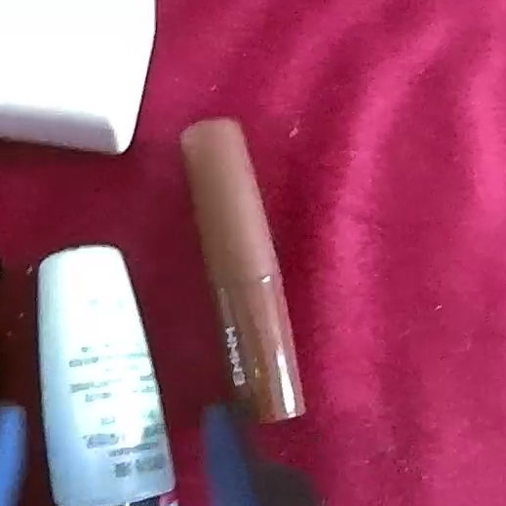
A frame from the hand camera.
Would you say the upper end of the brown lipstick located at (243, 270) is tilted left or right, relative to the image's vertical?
left
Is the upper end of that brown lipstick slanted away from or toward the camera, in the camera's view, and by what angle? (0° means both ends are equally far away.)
9 deg away
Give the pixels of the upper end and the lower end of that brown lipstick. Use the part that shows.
(207, 120) and (274, 422)
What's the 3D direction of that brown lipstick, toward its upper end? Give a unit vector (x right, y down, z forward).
[-0.22, -0.96, 0.18]
